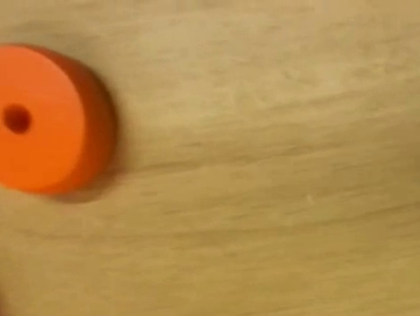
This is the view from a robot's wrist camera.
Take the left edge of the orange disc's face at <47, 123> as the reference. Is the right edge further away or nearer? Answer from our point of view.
Nearer
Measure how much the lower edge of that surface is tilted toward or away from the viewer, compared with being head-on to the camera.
3 deg toward the viewer
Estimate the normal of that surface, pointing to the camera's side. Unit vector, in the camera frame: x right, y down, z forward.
(-0.51, -0.03, -0.86)
